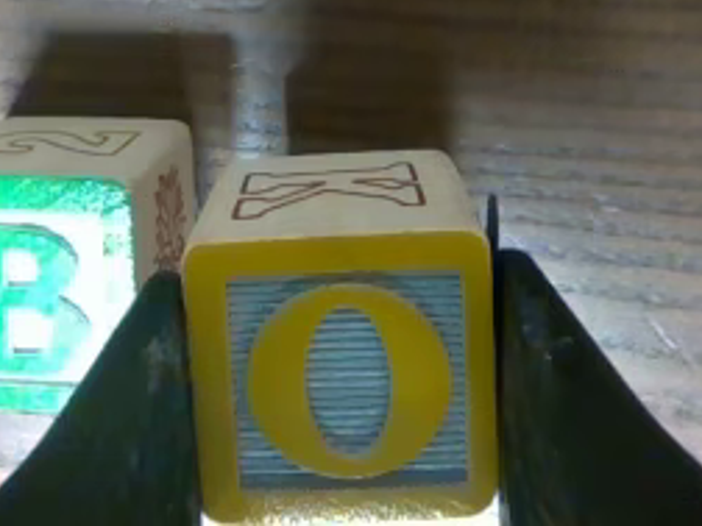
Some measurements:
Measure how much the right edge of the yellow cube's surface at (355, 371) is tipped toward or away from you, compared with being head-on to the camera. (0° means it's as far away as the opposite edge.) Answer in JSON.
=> {"direction": "away", "degrees": 3}
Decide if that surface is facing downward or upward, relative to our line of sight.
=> Down.
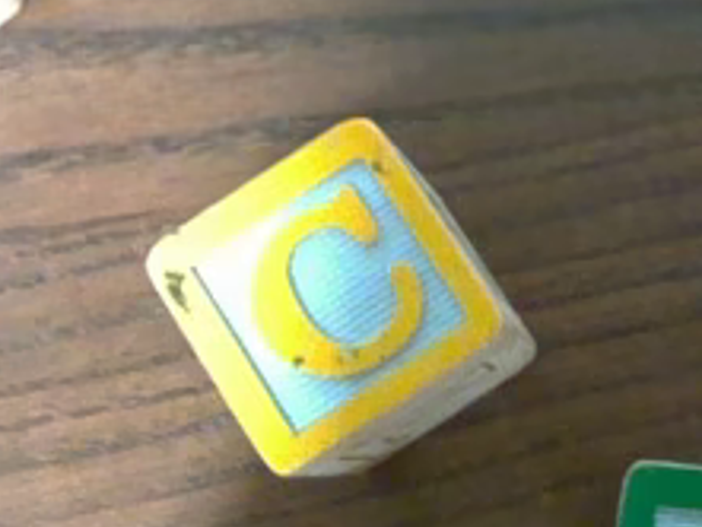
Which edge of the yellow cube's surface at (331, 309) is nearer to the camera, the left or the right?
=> Right.
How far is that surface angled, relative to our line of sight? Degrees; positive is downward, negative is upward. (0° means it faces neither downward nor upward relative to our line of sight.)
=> -9
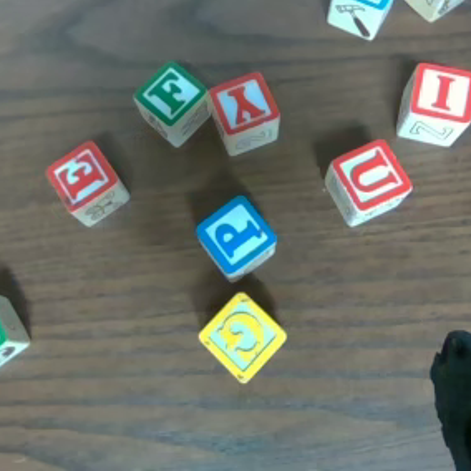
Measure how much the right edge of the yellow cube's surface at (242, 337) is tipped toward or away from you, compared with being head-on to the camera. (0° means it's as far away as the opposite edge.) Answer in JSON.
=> {"direction": "none", "degrees": 0}
